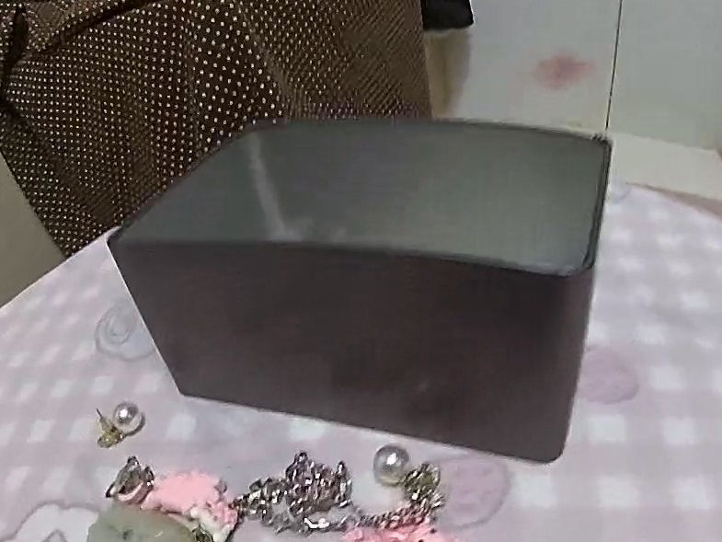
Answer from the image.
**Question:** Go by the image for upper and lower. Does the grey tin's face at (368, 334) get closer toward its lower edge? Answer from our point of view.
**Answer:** no

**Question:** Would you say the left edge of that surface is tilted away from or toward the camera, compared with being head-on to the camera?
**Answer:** away

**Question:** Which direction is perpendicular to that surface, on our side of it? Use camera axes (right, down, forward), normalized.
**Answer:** x=-0.37, y=0.55, z=-0.75

